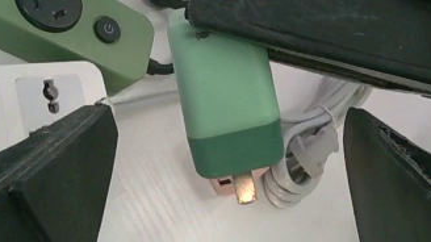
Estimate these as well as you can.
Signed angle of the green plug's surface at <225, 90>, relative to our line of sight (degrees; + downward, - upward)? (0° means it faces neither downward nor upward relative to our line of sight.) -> 5
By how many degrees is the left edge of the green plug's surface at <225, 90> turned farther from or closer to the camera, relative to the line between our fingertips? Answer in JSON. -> {"direction": "closer", "degrees": 2}
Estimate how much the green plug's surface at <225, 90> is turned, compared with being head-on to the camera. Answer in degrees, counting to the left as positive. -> 1
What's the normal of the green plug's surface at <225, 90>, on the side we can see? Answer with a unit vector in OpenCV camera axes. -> (-0.04, 0.14, -0.99)
